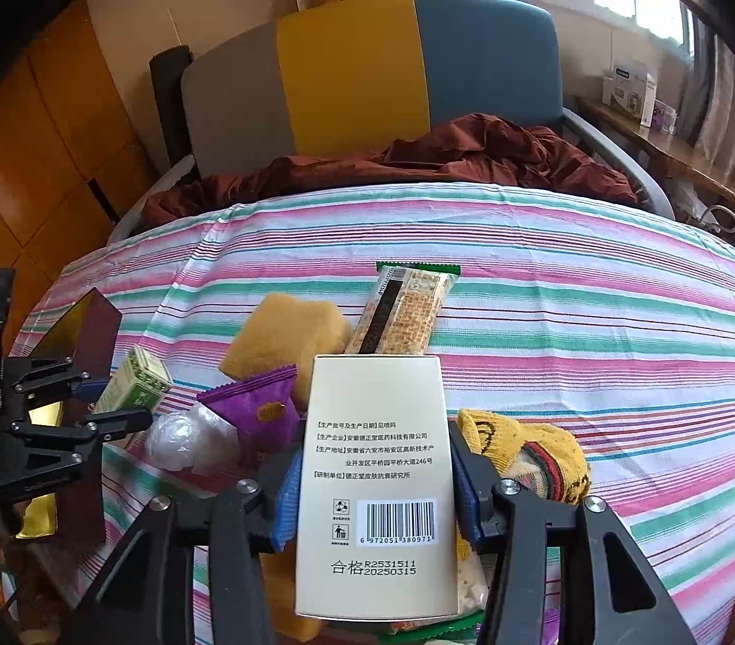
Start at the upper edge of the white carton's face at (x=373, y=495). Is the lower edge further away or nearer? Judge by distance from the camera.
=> nearer
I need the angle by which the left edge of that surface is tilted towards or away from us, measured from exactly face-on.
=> away from us by 3°
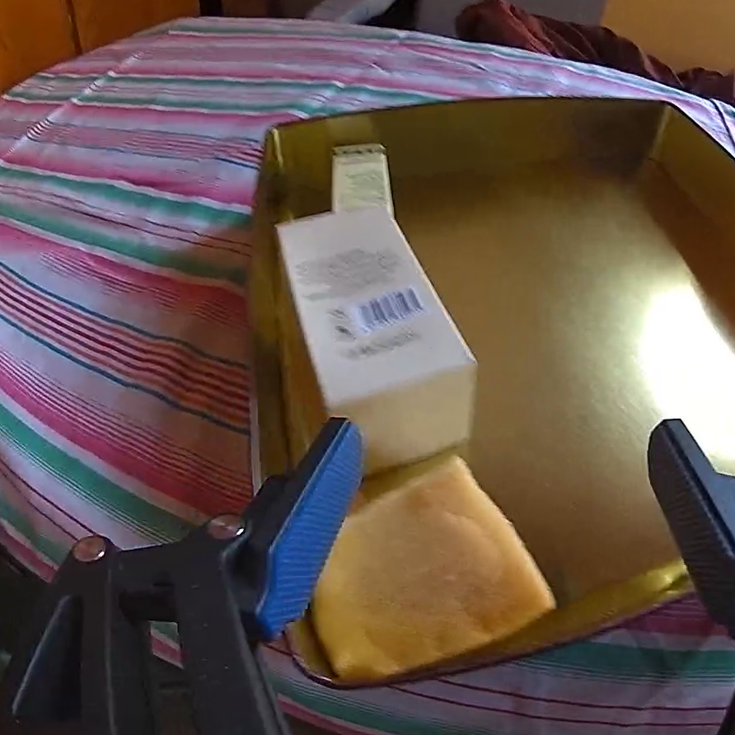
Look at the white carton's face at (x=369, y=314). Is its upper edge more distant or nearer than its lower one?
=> more distant
